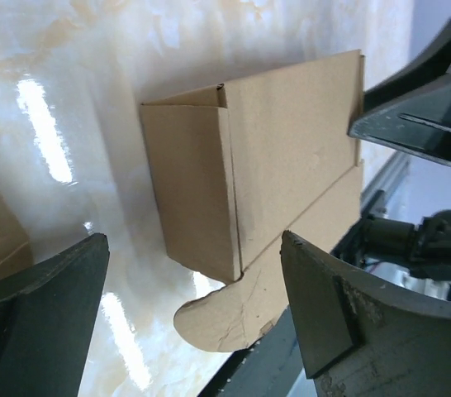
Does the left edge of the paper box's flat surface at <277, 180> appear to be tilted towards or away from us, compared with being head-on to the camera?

Towards

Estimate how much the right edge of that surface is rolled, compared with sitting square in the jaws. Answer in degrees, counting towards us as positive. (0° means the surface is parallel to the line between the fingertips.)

-48

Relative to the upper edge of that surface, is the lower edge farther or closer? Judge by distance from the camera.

Farther

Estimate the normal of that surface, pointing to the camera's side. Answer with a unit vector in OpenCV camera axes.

(0.80, 0.13, -0.59)

